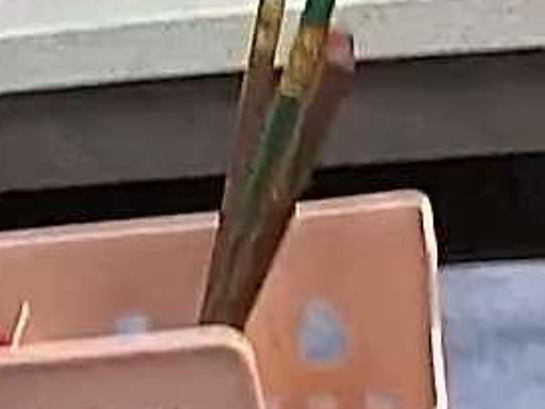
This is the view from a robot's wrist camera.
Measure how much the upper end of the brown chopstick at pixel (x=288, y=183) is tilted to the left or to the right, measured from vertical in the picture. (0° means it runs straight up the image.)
24 degrees right
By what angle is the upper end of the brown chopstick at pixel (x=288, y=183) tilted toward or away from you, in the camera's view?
28 degrees toward
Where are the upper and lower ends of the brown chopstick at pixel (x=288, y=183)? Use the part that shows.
(x=352, y=36) and (x=222, y=330)
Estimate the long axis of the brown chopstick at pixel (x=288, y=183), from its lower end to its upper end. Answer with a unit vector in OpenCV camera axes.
(0.36, -0.81, -0.47)
